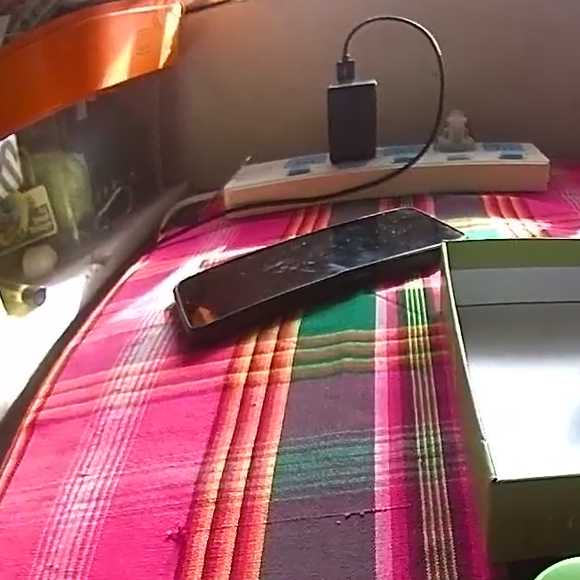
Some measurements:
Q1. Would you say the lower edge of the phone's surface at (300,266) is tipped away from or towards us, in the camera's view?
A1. towards

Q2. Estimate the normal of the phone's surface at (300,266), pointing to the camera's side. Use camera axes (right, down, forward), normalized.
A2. x=-0.18, y=-0.88, z=-0.43

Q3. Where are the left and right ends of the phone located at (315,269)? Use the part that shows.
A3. (175,322) and (461,229)

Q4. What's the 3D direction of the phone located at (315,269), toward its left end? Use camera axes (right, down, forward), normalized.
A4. x=-0.93, y=0.29, z=-0.21

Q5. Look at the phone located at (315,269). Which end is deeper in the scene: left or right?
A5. right

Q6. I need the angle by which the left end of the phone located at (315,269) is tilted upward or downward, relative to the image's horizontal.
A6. 18 degrees down

